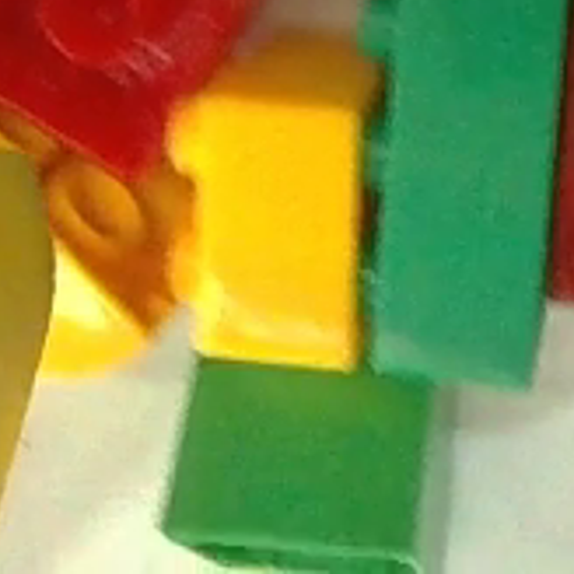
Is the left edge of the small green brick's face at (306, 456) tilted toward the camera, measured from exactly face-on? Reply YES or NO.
NO

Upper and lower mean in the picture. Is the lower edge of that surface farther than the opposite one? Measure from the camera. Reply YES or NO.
NO

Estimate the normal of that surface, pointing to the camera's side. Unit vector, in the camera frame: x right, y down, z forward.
x=-0.21, y=-0.29, z=-0.93

